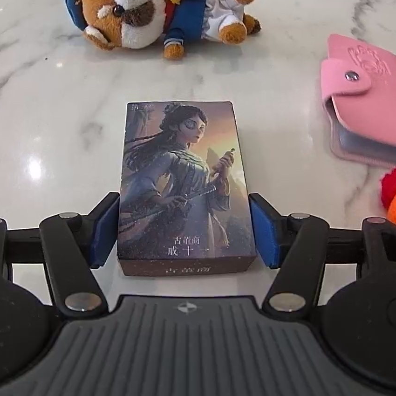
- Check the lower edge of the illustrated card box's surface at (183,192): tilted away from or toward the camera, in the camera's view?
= Toward the camera.
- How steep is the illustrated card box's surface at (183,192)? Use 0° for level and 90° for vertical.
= 1 degree.
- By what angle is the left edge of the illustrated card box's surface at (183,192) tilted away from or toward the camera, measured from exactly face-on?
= Toward the camera by 3 degrees.
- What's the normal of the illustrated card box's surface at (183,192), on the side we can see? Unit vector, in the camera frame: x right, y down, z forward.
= x=0.08, y=-0.47, z=-0.88
